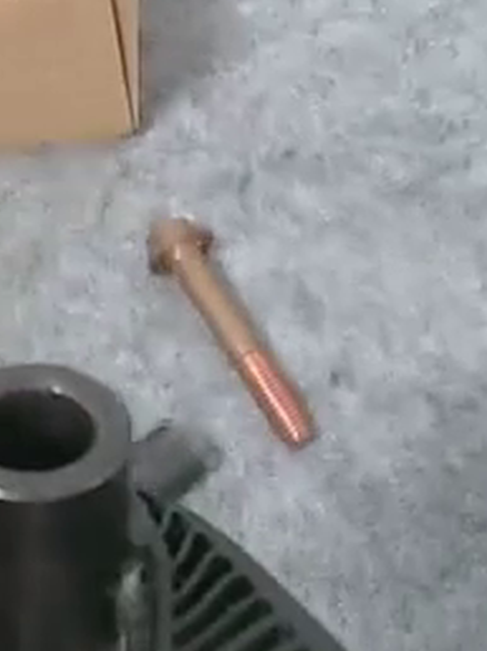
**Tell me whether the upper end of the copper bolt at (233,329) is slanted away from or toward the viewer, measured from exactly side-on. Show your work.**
Ends: upper (160,218); lower (308,442)
Axis, lower to upper (right, down, forward): [-0.51, -0.77, 0.39]
Result: away

